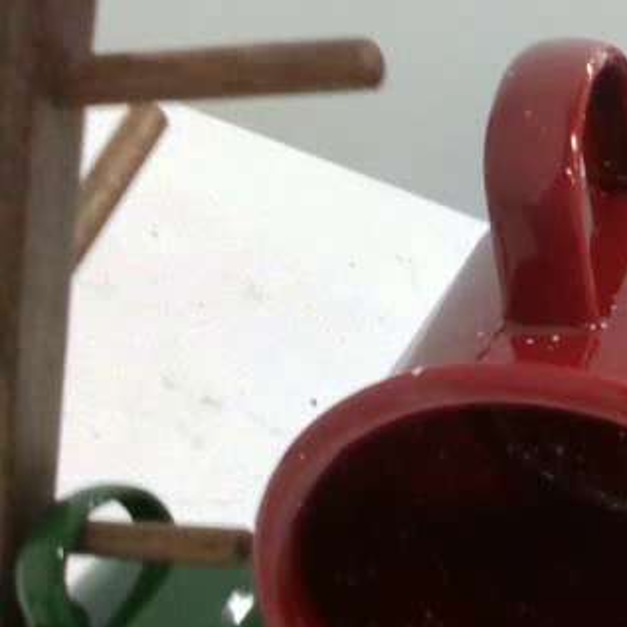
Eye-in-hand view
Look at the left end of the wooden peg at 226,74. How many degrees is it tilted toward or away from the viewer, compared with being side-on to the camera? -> Away by 24 deg.
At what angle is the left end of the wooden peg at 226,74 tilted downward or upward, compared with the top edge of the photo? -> Down by 3 deg.
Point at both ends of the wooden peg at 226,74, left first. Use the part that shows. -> 59,84 and 383,65
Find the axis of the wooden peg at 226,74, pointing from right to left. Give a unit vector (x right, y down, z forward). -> x=-0.93, y=0.05, z=0.35
